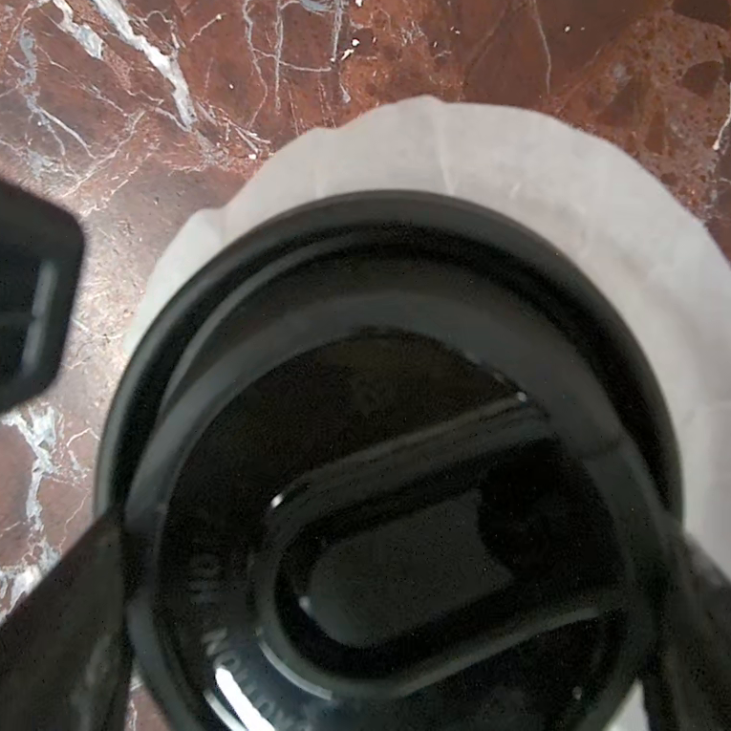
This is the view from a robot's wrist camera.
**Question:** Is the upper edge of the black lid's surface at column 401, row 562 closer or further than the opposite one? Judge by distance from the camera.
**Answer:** closer

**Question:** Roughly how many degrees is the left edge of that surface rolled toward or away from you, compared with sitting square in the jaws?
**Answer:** 0°

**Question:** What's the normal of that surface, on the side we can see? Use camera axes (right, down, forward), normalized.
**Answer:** (-0.02, 0.32, -0.95)

